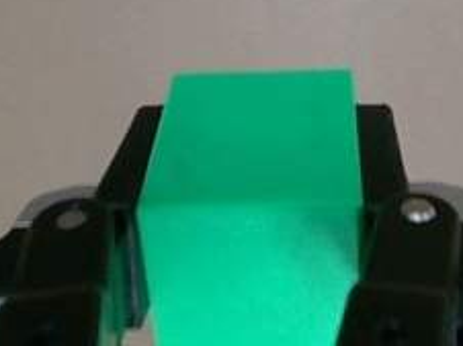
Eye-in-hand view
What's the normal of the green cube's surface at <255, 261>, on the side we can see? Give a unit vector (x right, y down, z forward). x=-0.10, y=0.53, z=-0.84
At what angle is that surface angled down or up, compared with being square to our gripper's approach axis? down by 4 deg
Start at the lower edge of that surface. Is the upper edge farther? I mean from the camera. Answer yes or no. no
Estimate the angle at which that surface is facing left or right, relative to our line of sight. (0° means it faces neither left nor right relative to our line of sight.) left by 5 deg
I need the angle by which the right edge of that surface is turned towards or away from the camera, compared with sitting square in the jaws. towards by 1 deg
